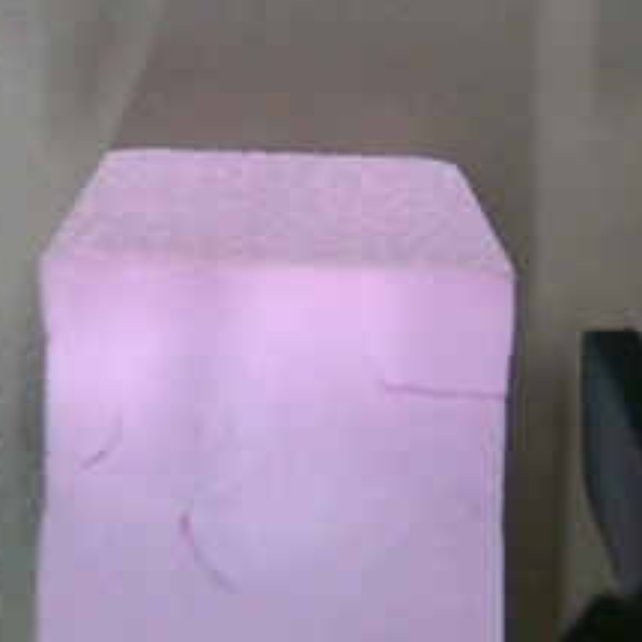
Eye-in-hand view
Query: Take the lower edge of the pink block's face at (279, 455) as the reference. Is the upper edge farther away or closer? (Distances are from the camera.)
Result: closer
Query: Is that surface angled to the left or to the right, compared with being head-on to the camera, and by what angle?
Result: 2° left
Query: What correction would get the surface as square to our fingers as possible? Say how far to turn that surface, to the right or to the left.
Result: 0°
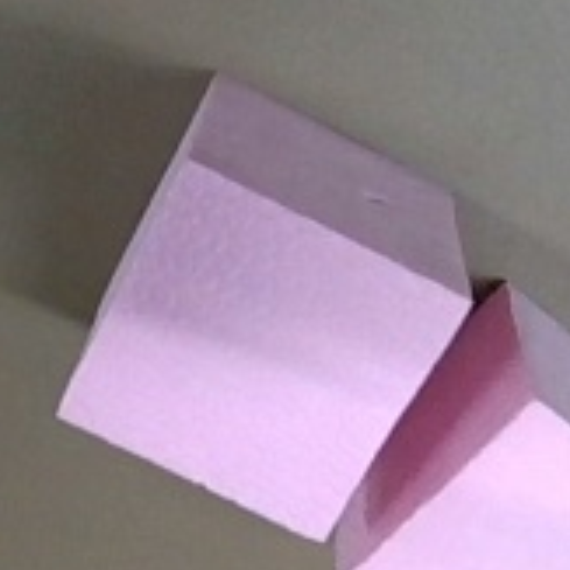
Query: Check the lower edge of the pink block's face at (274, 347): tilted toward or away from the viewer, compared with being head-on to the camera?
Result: away
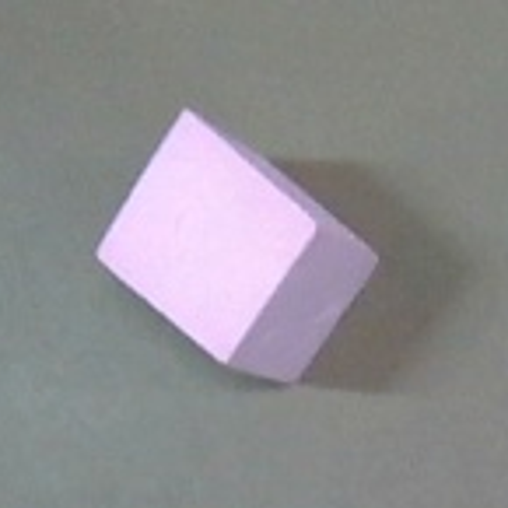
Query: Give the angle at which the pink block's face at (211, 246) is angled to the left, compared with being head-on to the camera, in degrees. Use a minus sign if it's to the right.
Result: 28
